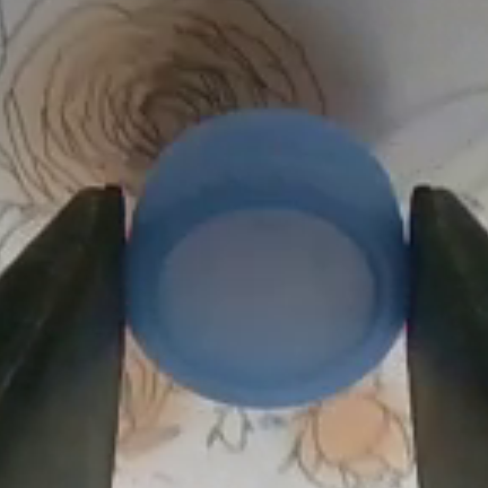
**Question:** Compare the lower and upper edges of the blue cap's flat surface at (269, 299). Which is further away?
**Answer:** lower

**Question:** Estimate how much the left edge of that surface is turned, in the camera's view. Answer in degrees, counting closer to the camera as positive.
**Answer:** -1

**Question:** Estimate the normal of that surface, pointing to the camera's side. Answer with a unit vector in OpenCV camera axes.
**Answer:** (-0.03, 0.51, -0.86)

